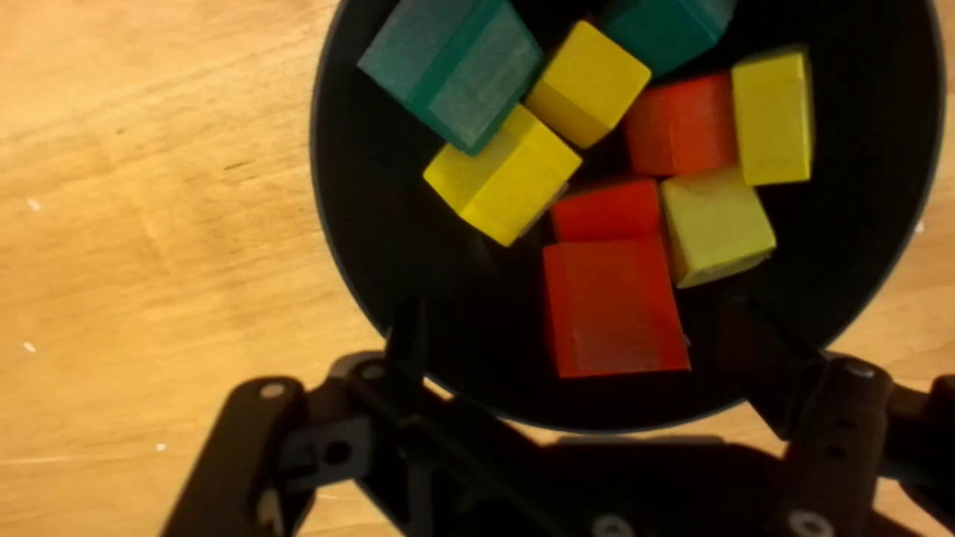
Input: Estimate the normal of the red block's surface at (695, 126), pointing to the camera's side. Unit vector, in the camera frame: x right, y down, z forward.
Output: x=-0.16, y=0.37, z=-0.92
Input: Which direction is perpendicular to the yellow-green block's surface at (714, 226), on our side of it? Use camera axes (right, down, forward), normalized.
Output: x=-0.28, y=0.00, z=-0.96
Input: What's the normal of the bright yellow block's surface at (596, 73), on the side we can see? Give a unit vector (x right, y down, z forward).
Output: x=-0.06, y=0.32, z=-0.95
